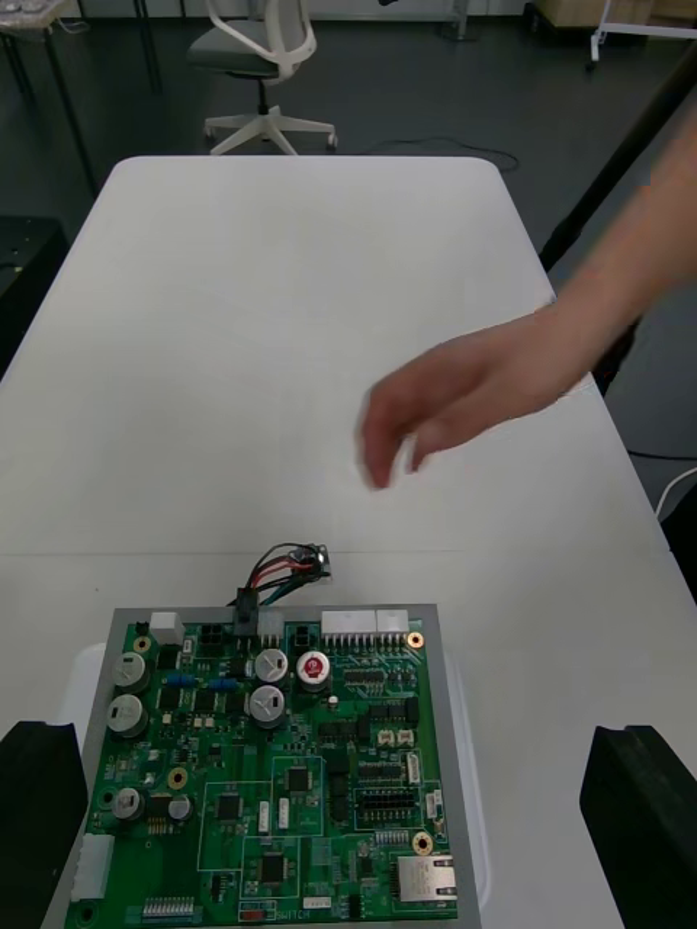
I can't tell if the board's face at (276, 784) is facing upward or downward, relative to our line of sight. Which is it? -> upward
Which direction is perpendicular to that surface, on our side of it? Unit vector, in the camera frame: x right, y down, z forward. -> (0.02, -0.61, -0.79)
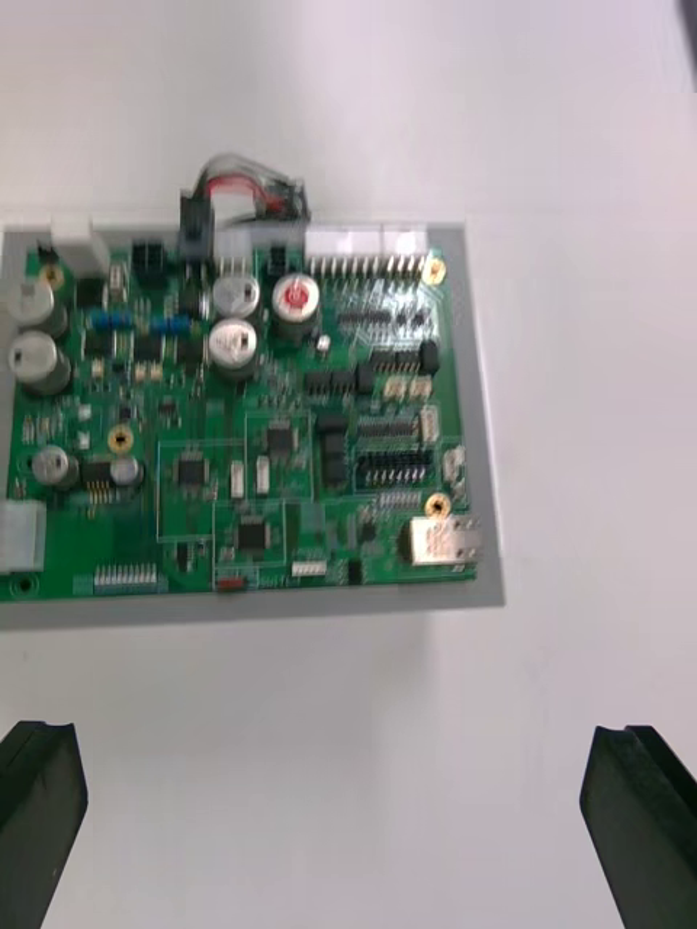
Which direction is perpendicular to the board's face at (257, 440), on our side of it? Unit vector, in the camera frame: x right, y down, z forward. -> (0.07, -0.20, -0.98)
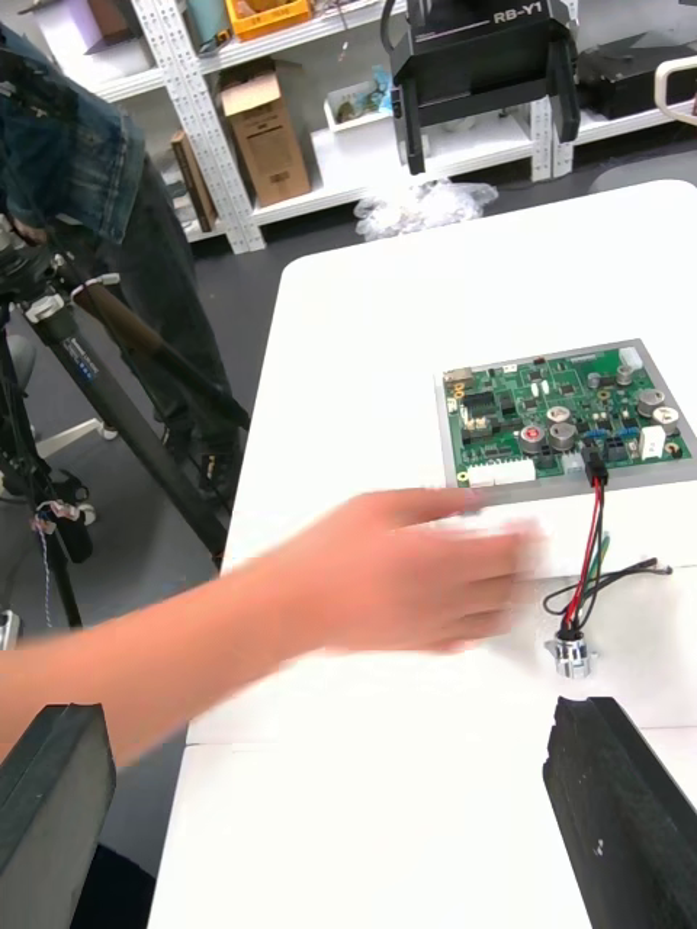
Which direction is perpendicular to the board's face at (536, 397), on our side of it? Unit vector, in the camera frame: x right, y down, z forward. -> (-0.21, -0.66, -0.72)
